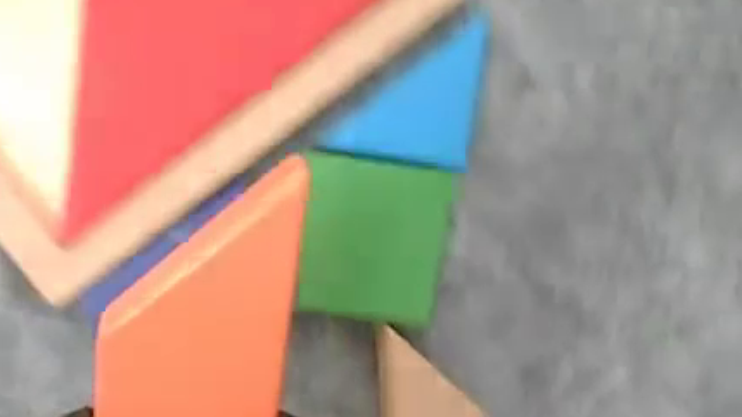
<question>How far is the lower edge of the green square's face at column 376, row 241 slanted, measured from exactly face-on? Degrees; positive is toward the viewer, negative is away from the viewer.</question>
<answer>-4</answer>
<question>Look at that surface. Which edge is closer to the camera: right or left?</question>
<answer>the left edge</answer>
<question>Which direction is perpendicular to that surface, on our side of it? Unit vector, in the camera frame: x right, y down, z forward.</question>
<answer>(0.36, 0.02, -0.93)</answer>
